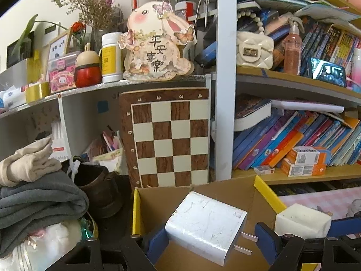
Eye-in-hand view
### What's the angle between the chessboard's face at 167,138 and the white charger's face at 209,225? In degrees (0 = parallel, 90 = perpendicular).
75°

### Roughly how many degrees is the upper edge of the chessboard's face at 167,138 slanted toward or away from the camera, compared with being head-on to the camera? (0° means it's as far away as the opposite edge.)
Toward the camera by 17°

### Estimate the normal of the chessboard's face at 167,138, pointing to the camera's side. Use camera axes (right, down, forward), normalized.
[0.04, 0.28, -0.96]

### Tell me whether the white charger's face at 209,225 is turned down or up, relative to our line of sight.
Up

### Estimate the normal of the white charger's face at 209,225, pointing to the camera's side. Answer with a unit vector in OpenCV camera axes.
[-0.14, -0.84, -0.53]

